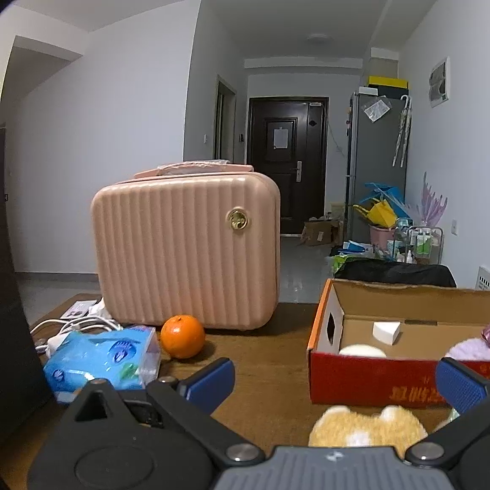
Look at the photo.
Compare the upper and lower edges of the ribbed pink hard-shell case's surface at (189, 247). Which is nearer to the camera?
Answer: Upper
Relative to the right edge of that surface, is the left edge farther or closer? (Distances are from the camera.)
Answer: Farther
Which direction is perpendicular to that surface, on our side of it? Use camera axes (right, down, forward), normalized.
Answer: x=-0.18, y=0.22, z=-0.96
